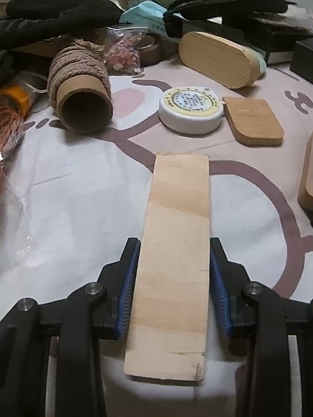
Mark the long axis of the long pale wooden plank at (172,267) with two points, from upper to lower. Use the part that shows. (182,153) and (160,379)
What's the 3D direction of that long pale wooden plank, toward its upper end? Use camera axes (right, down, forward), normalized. x=0.13, y=-0.85, z=0.51
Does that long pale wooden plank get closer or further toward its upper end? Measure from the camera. further
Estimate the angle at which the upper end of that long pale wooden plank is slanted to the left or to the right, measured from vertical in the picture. 6° right
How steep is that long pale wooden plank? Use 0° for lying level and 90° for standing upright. 0°
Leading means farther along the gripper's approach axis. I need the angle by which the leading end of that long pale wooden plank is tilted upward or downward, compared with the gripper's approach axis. 38° up
